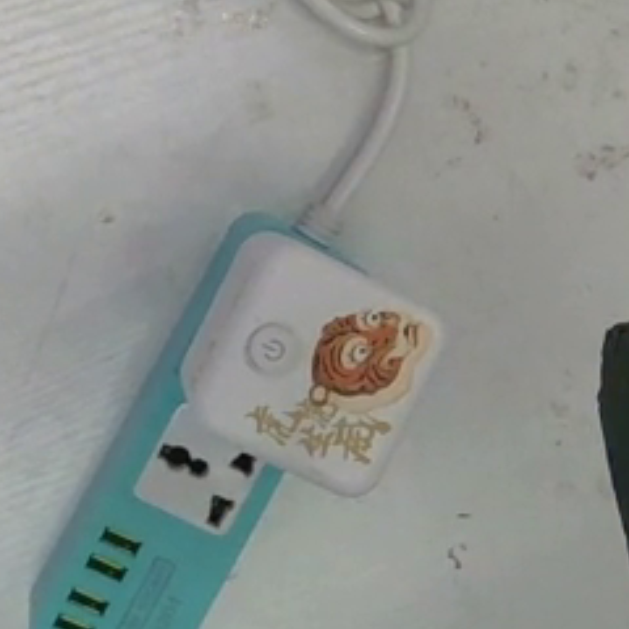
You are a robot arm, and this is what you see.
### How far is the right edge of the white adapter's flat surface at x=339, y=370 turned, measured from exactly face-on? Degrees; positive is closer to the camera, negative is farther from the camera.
-10

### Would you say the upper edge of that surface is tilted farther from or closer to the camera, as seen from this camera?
Closer to the camera

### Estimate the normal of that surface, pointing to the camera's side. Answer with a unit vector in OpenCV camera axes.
x=0.16, y=0.12, z=-0.98

